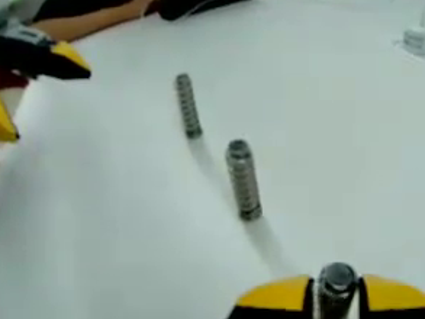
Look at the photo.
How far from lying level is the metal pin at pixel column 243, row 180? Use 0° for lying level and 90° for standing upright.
89 degrees
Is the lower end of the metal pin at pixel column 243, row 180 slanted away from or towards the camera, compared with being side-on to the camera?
away
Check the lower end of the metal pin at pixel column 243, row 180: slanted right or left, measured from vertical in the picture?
right
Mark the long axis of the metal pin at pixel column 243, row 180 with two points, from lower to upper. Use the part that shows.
column 252, row 219 and column 236, row 140
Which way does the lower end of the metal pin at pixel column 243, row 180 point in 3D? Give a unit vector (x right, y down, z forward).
[0.19, 0.74, 0.65]
